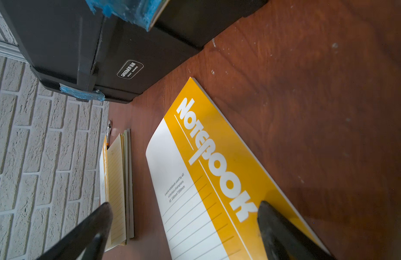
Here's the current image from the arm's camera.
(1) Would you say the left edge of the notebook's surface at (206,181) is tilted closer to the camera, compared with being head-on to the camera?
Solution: No.
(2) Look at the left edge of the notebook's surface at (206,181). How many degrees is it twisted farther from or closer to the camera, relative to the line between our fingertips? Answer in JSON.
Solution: {"direction": "farther", "degrees": 52}
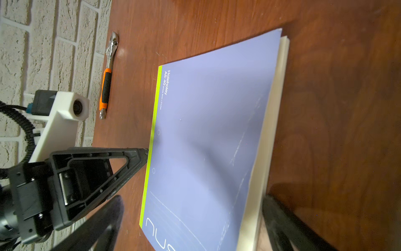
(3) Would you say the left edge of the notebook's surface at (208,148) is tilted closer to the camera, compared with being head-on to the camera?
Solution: No.
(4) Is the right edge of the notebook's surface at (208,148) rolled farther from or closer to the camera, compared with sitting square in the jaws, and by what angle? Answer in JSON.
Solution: {"direction": "closer", "degrees": 42}
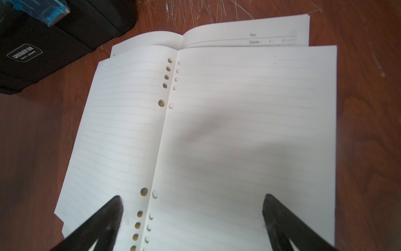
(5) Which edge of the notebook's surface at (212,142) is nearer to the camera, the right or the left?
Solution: Right.
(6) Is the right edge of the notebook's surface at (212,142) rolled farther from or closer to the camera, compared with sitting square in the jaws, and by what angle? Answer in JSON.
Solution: {"direction": "closer", "degrees": 17}
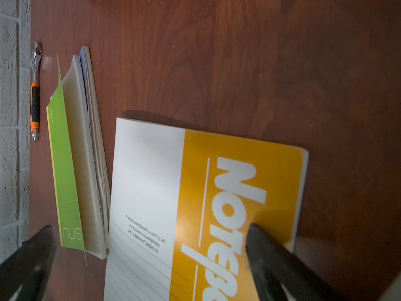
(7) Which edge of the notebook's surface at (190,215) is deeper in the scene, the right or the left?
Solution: Left.
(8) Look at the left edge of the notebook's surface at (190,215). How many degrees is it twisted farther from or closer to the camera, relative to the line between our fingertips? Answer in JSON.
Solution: {"direction": "farther", "degrees": 46}
